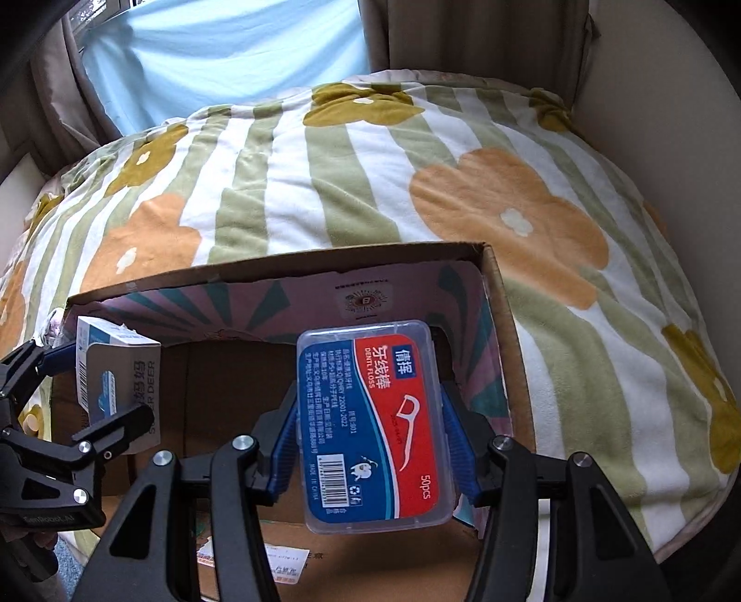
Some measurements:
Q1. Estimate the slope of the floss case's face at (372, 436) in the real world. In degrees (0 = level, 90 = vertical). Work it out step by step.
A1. Normal (right, down, forward): x=-0.04, y=-0.48, z=-0.88
Up: x=-0.03, y=-0.52, z=-0.86
Result: 2°.

